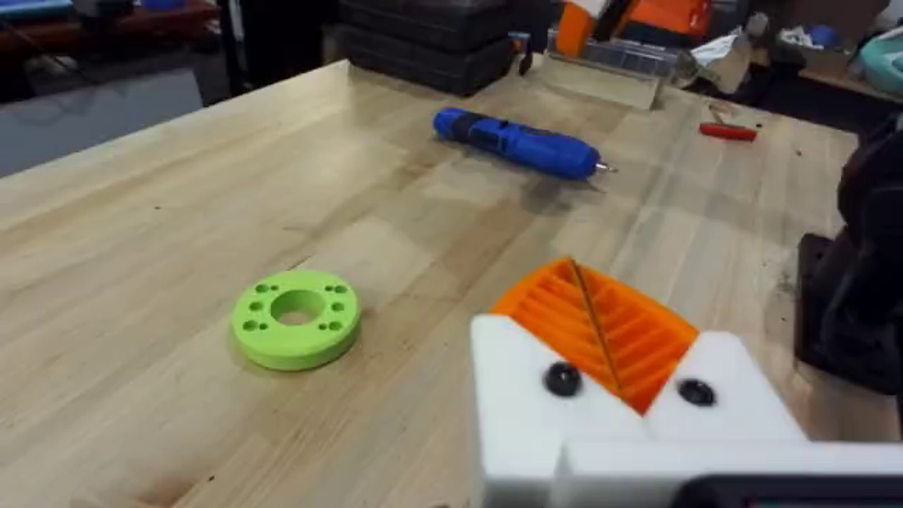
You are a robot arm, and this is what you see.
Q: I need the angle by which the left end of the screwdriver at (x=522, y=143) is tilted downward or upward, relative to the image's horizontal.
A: 17 deg up
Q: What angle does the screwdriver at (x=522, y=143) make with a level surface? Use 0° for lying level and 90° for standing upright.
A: 1 deg
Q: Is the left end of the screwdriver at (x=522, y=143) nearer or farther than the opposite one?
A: farther
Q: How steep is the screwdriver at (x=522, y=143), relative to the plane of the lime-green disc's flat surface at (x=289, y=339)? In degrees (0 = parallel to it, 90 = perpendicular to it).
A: 1 deg
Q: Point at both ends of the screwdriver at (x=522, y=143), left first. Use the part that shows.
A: (x=435, y=116) and (x=611, y=171)
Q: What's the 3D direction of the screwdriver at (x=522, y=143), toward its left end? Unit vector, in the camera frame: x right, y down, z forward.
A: [-0.85, -0.36, 0.38]
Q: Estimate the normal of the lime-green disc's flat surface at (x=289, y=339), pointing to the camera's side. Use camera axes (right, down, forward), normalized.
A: [0.09, -0.78, -0.61]
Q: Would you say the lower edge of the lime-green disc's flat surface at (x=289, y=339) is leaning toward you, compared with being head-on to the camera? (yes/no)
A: yes
